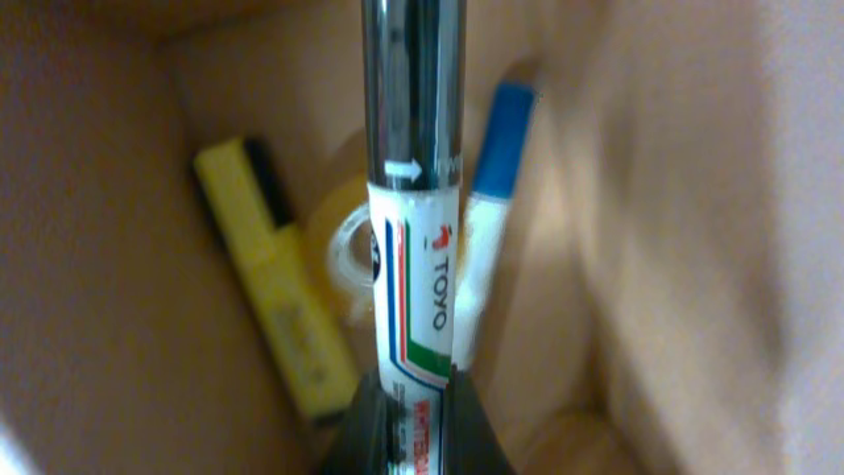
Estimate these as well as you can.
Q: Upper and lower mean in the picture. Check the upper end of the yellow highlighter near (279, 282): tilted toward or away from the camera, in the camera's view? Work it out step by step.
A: Ends: upper (222, 143); lower (336, 419)
Axis, lower to upper (right, down, forward): x=-0.29, y=-0.92, z=-0.25
Result: Toward the camera
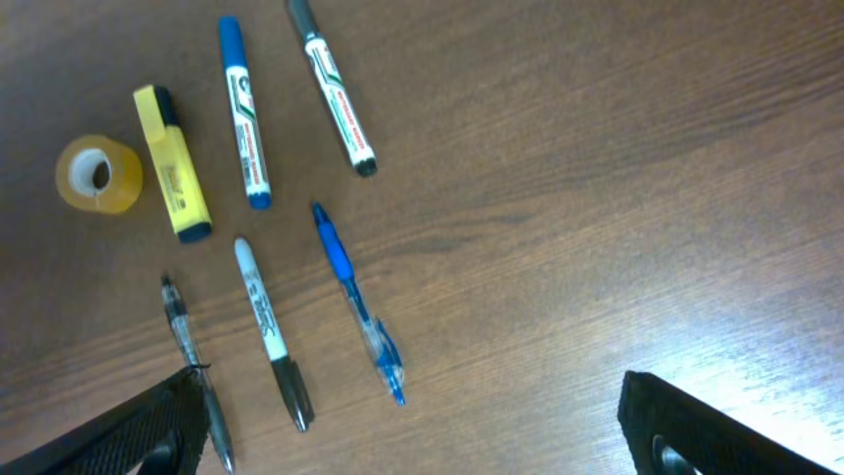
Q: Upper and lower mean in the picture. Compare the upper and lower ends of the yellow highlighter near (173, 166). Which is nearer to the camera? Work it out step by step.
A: Ends: upper (147, 86); lower (198, 240)
Axis, lower to upper (right, down, forward): x=-0.36, y=-0.93, z=0.08
Result: The lower end
